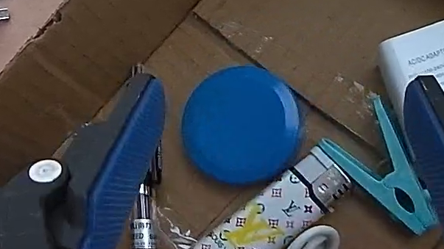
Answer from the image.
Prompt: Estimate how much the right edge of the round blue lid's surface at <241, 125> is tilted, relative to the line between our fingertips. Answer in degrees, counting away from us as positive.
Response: -10

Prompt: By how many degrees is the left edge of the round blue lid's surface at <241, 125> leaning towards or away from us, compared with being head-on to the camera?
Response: 15 deg away

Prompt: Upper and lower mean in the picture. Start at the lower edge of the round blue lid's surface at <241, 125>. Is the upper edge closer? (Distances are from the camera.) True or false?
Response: false

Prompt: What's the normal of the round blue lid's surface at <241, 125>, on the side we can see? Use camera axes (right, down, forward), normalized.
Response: (-0.30, -0.19, -0.94)

